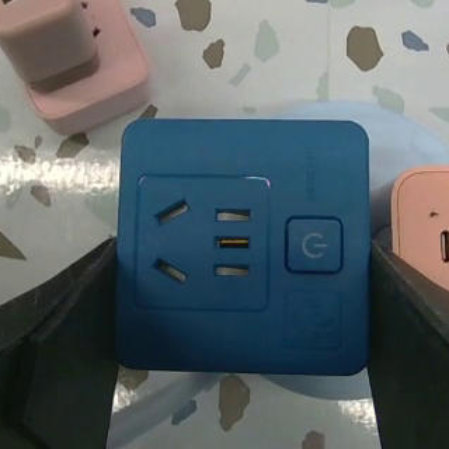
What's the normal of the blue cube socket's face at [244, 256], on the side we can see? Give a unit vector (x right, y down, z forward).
[-0.09, -0.05, -1.00]
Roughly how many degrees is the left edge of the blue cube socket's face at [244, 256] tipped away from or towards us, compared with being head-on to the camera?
3° away
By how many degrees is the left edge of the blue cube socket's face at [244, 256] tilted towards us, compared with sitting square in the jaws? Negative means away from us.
-2
